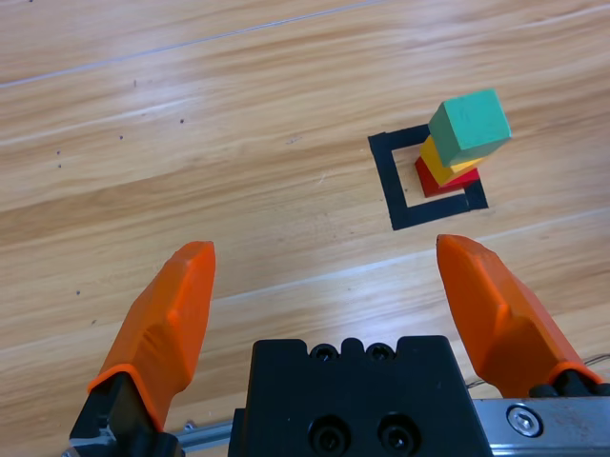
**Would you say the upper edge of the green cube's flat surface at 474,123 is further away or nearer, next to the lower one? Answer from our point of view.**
further away

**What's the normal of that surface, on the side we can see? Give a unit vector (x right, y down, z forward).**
(-0.05, -0.14, -0.99)

